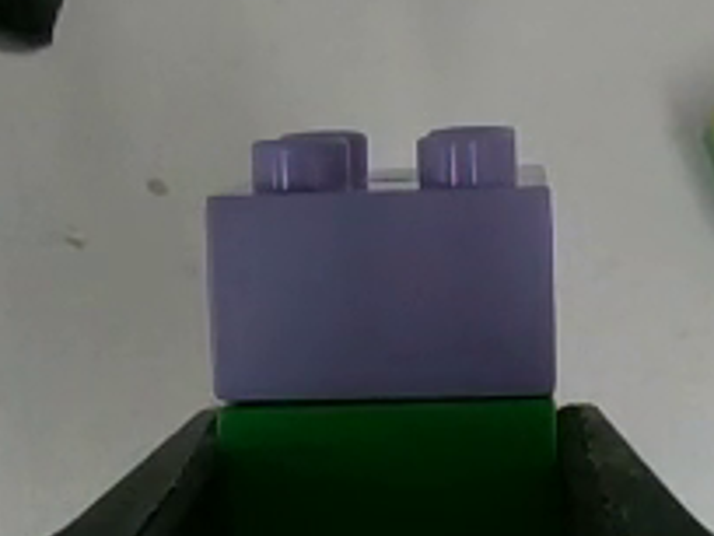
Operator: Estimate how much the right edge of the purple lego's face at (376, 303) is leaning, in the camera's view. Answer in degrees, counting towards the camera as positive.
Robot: 5
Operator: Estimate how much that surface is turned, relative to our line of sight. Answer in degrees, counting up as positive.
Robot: -8
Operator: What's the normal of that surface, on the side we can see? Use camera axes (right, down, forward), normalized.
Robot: [-0.10, 0.11, -0.99]
